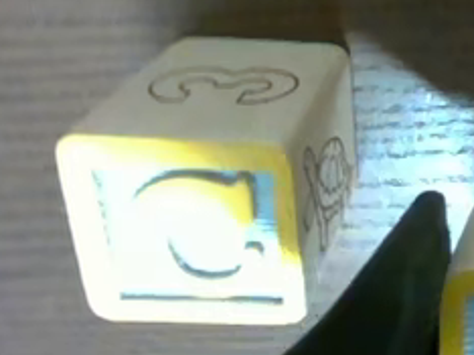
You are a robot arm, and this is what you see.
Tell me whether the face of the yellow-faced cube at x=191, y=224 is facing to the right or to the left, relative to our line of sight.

left

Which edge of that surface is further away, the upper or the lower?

lower

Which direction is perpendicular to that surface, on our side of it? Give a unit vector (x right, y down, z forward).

[-0.36, 0.55, -0.76]

